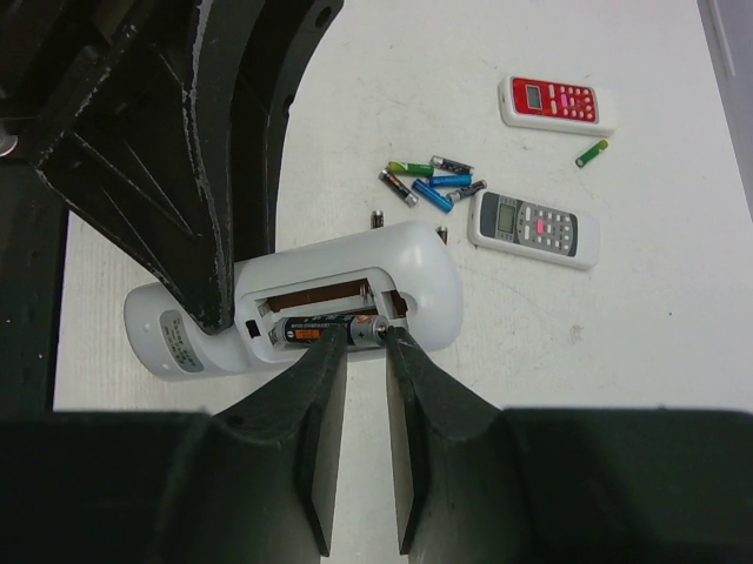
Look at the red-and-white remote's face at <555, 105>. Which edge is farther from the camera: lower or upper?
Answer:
the upper edge
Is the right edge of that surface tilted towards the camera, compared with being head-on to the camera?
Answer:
no
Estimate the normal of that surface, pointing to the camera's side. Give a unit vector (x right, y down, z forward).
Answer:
[0.23, -0.21, -0.95]
